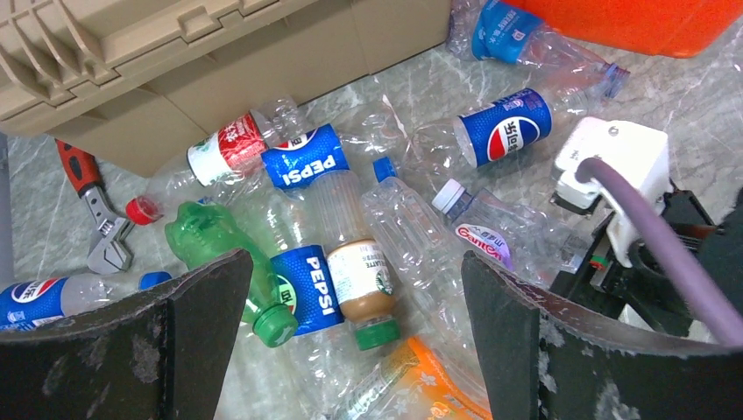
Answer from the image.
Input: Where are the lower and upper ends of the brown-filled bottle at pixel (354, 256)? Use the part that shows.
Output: (384, 343) and (326, 173)
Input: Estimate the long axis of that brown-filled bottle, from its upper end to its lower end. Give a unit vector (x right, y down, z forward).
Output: [0.33, 0.89, -0.31]
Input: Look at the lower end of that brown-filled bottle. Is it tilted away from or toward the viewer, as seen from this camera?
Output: Toward the viewer.
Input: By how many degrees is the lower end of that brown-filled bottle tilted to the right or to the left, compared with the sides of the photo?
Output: 19° to the right.
